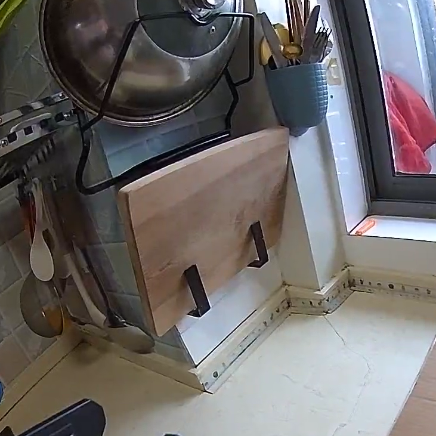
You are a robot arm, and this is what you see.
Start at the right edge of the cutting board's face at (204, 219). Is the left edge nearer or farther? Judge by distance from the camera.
Nearer.
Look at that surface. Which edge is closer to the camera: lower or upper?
Upper.
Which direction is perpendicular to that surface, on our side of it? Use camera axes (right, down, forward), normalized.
x=0.73, y=0.31, z=-0.60
